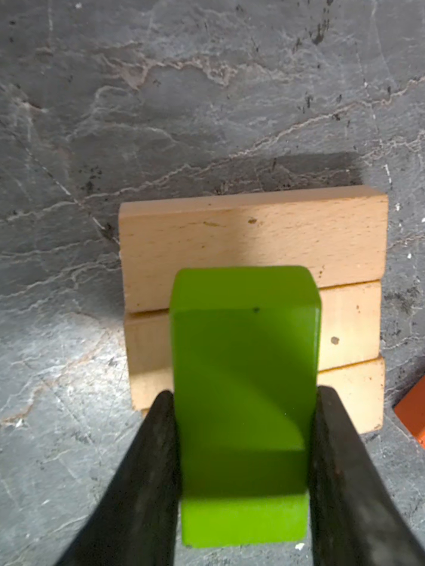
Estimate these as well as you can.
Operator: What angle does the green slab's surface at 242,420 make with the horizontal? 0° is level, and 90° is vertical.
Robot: 12 degrees.
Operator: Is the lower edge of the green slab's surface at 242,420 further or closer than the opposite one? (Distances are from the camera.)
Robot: Further.
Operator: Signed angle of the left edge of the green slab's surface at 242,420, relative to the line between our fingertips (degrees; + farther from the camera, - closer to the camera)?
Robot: -2
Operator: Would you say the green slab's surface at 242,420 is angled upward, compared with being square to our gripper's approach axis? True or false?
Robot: True.
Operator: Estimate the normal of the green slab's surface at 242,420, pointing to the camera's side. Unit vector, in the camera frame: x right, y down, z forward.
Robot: (-0.03, 0.47, -0.88)
